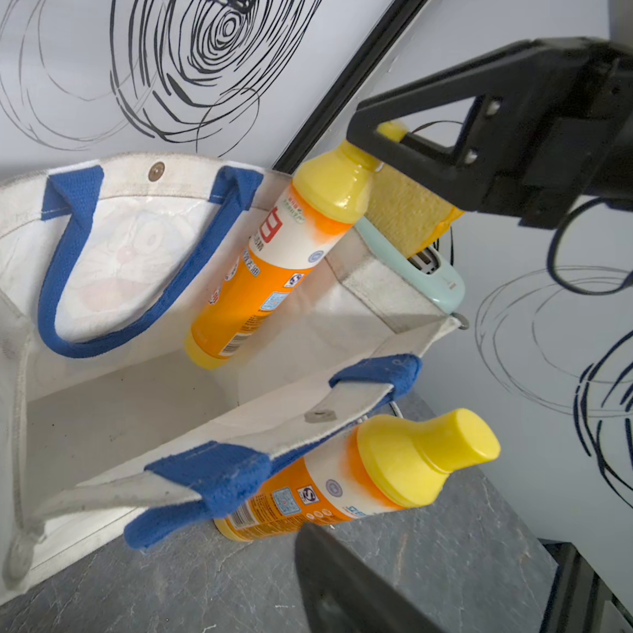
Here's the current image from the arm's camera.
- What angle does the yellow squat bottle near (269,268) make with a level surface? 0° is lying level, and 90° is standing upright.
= 85 deg
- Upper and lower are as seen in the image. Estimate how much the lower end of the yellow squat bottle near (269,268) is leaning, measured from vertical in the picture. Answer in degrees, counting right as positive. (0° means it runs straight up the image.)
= -39
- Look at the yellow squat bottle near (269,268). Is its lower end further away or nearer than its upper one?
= further away
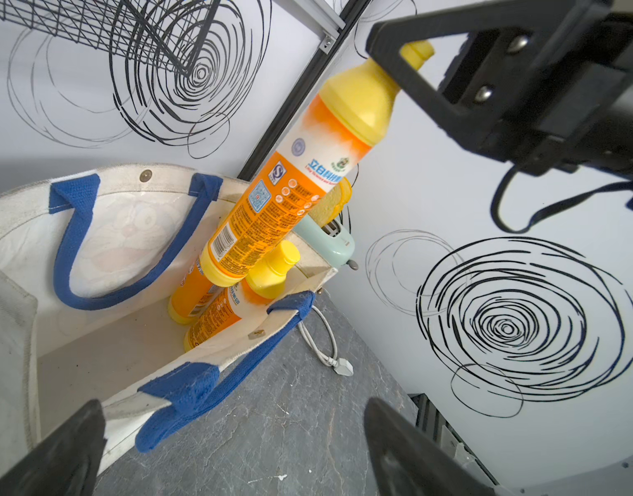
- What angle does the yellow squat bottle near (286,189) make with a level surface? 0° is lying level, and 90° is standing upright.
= 88 deg
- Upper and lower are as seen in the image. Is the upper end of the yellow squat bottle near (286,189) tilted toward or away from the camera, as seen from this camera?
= toward the camera
